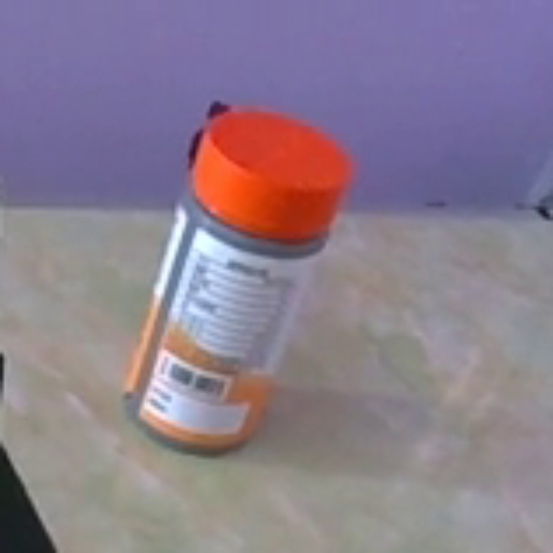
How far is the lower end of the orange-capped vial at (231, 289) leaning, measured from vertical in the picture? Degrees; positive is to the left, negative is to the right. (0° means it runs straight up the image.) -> 17
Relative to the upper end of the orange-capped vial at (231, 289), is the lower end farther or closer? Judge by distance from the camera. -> farther
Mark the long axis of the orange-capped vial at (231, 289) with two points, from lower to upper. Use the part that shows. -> (181, 448) and (286, 115)
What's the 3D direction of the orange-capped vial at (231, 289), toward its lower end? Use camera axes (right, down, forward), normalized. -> x=-0.28, y=0.86, z=0.43
